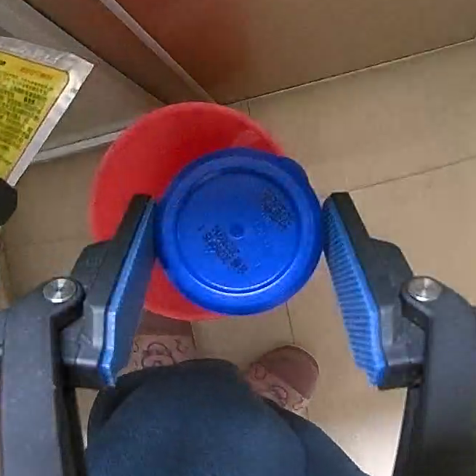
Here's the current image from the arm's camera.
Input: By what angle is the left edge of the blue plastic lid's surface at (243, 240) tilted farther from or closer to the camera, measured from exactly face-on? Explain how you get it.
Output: Normal (right, down, forward): [-0.11, -0.06, -0.99]
Result: 6° farther from the camera.
